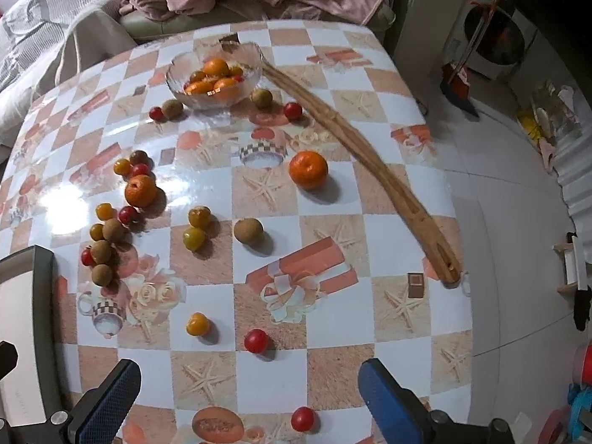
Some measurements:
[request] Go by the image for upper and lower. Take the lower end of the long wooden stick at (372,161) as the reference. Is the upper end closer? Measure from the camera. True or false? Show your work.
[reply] Ends: upper (259,64); lower (457,284)
Axis, lower to upper (right, down, forward): (-0.57, -0.78, 0.27)
Result: false
